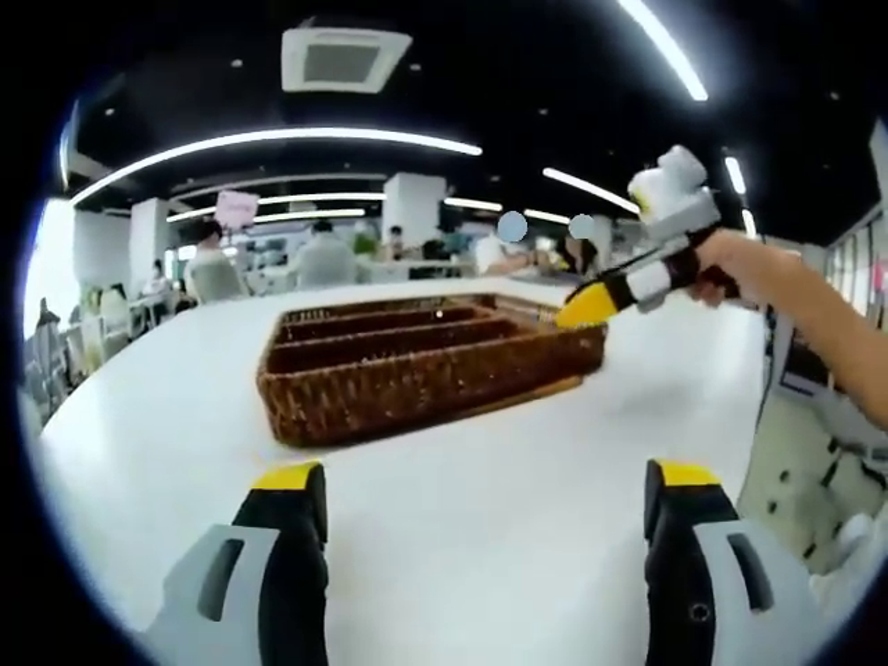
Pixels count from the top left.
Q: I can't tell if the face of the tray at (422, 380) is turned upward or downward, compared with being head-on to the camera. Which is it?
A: down
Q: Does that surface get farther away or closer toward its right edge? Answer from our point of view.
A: farther away
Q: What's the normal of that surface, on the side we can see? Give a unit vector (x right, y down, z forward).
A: (0.44, 0.16, -0.88)
